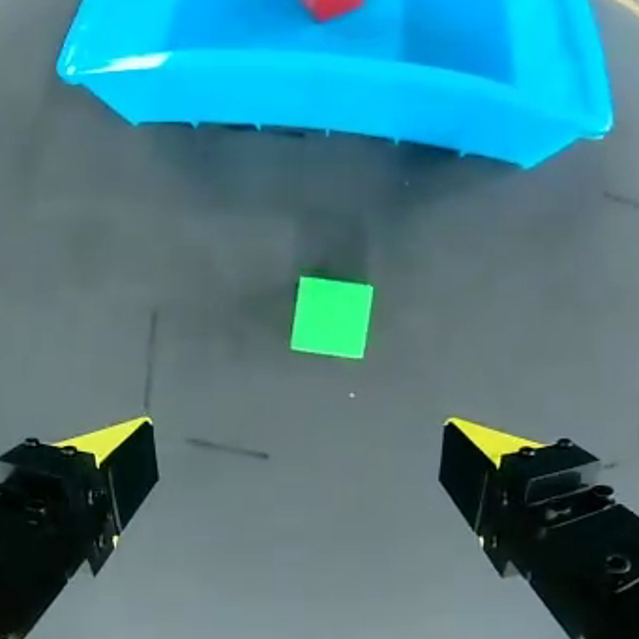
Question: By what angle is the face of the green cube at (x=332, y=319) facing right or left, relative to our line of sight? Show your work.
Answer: Normal (right, down, forward): (0.01, 0.07, -1.00)
Result: 3 degrees right

